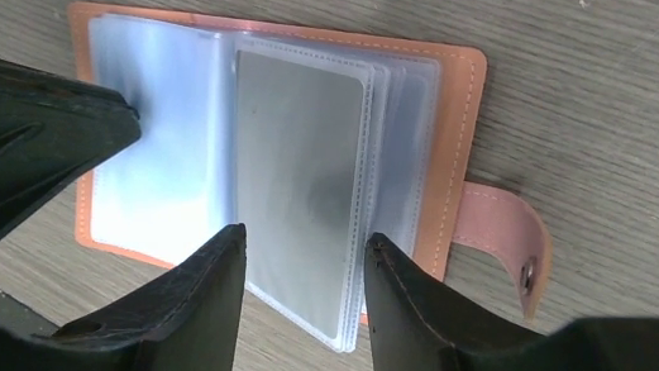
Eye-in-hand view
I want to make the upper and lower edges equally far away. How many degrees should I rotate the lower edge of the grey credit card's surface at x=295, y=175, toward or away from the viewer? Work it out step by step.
Normal (right, down, forward): x=-0.56, y=0.22, z=-0.80
Result: Turn it toward the viewer by 15°
